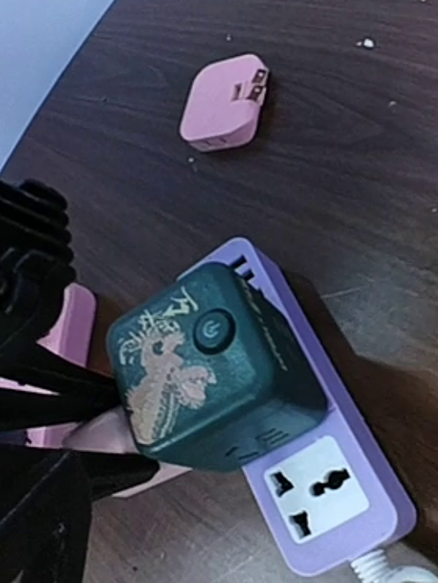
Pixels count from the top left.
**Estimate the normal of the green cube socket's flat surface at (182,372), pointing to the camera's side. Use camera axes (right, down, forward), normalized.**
x=-0.46, y=-0.31, z=-0.83

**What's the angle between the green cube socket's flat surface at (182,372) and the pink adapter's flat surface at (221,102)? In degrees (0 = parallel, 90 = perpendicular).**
8°

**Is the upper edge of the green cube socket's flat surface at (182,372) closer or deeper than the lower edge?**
Deeper

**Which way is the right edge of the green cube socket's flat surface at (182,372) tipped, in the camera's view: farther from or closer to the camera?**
Closer

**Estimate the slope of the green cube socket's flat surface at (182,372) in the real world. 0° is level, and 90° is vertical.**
9°

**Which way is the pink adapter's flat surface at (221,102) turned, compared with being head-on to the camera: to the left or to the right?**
Left

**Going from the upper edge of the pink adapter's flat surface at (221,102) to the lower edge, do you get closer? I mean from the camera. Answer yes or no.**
Yes

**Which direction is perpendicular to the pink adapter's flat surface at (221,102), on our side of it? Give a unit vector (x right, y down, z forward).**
x=-0.57, y=-0.28, z=-0.77

